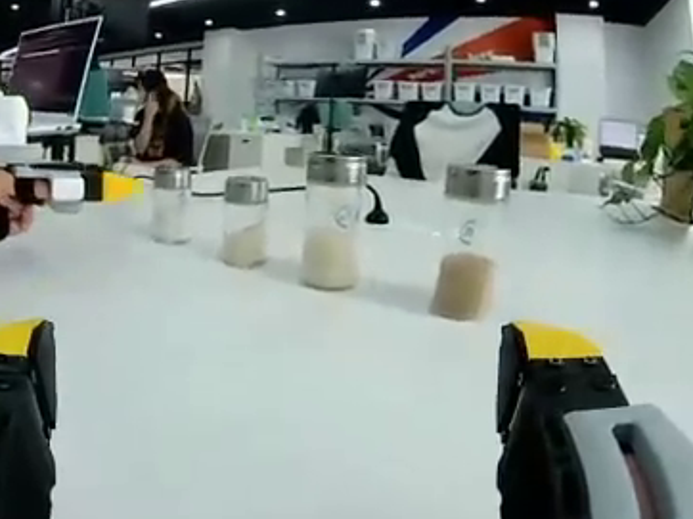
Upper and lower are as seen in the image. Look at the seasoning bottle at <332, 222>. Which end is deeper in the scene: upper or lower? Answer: Lower.
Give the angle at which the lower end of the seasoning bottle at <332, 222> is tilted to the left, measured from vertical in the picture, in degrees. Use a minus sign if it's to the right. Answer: 5
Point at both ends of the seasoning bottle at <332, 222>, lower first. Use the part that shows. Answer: <326, 289> and <337, 155>
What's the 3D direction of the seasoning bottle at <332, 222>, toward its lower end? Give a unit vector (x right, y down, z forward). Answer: [-0.09, 0.94, 0.32]
